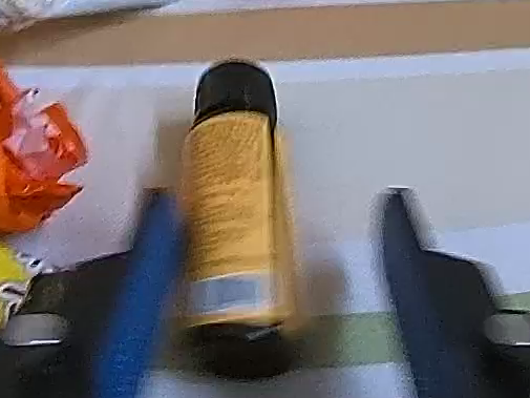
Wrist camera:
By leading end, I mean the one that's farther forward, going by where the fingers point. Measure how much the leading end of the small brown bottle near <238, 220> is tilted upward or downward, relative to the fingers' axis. Upward by 27 degrees.
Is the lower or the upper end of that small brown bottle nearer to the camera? The lower end.
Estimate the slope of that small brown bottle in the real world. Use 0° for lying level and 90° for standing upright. 1 degree.
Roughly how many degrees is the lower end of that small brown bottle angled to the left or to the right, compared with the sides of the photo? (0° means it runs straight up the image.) To the right by 2 degrees.
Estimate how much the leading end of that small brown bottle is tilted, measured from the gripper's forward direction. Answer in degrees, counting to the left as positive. 4
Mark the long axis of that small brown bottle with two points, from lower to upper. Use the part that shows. <244, 378> and <233, 61>
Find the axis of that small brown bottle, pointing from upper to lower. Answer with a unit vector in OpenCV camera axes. (0.05, 0.82, -0.57)
